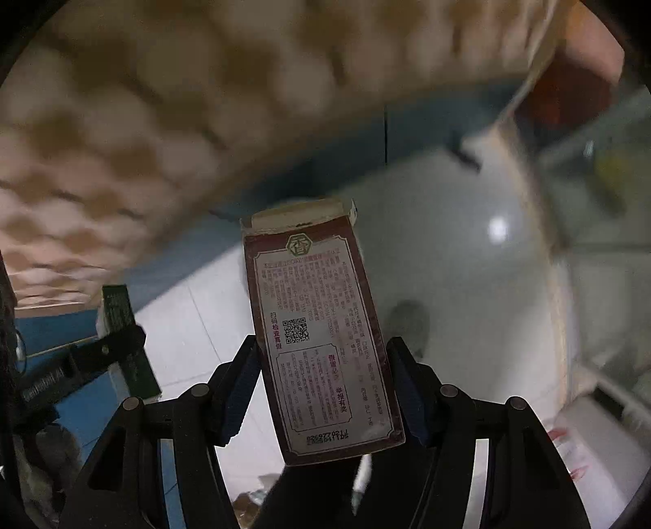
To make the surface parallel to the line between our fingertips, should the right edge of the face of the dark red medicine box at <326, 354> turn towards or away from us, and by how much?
Turn it 2° away from us.
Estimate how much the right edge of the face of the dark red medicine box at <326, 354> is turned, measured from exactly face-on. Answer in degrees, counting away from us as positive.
-1
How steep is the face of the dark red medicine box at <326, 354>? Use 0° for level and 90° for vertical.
28°.
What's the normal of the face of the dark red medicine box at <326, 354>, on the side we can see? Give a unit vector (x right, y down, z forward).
(-0.02, -0.39, -0.92)
